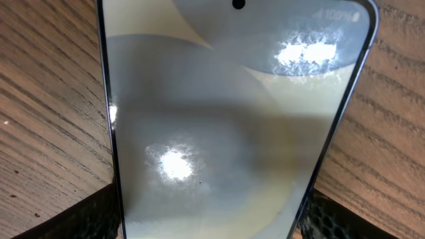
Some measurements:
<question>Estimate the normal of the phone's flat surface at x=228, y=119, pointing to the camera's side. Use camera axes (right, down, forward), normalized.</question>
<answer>(-0.02, 0.40, -0.92)</answer>
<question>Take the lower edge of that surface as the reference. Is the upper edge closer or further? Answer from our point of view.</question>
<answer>Closer</answer>
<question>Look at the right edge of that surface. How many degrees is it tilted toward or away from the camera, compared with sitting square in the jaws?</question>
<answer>1° toward</answer>
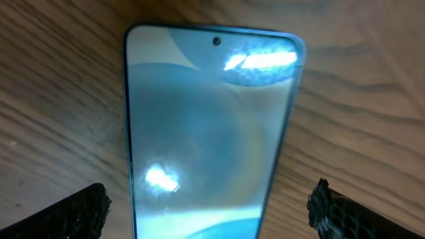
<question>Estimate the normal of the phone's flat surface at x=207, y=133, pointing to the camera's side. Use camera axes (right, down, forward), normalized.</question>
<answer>(0.10, 0.35, -0.93)</answer>
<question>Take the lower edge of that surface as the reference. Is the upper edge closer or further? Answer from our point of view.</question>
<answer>Closer</answer>
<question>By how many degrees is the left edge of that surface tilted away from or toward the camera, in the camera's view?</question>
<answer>5° toward</answer>
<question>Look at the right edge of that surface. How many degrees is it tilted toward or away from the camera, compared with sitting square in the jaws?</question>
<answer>6° away</answer>
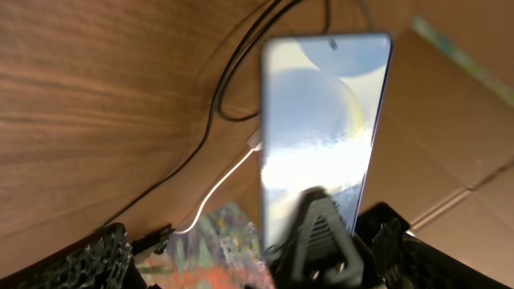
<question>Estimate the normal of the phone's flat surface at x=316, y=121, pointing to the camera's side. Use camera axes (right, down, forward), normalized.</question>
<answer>(0.28, 0.42, -0.86)</answer>
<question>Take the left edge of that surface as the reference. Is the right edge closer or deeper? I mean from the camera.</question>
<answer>Deeper</answer>
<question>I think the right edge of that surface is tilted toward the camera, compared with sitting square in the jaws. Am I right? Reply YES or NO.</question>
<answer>NO</answer>
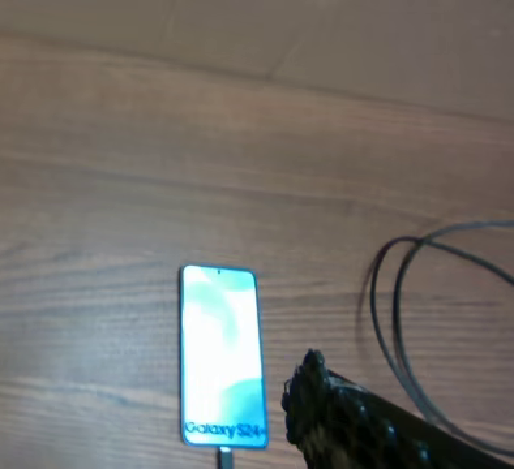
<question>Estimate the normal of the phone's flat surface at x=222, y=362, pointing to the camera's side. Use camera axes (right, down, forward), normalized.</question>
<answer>(0.45, -0.36, -0.82)</answer>
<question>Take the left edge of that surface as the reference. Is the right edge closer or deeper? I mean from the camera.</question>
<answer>Deeper</answer>
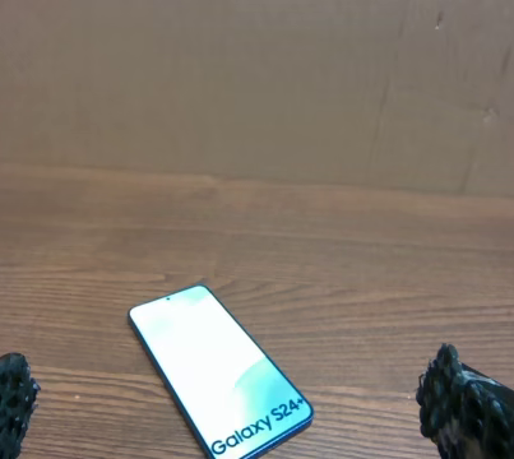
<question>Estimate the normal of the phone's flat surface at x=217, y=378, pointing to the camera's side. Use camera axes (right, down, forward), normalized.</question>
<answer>(0.07, -0.86, -0.51)</answer>
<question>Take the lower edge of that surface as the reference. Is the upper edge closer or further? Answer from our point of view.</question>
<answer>Further</answer>
